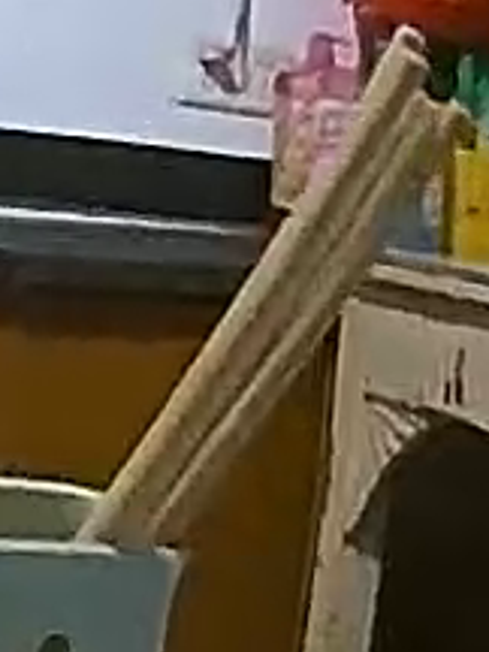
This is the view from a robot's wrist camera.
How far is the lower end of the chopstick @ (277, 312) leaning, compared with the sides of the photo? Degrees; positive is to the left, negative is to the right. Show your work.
Ends: lower (103, 560); upper (439, 59)
Result: 34

